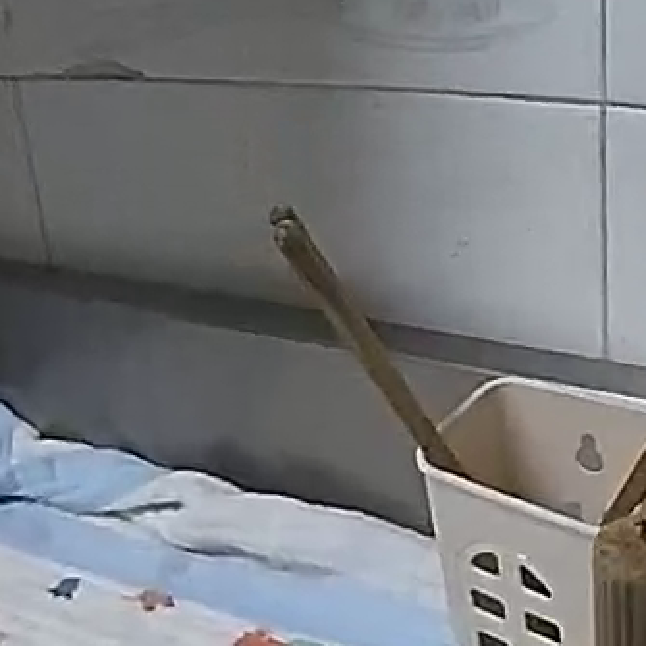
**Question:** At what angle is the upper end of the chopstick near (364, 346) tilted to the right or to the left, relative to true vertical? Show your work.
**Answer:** Ends: upper (273, 209); lower (458, 481)
Axis, lower to upper (right, down, forward): (-0.50, -0.71, -0.51)
Up: (-0.13, -0.89, -0.43)
Result: 23° left

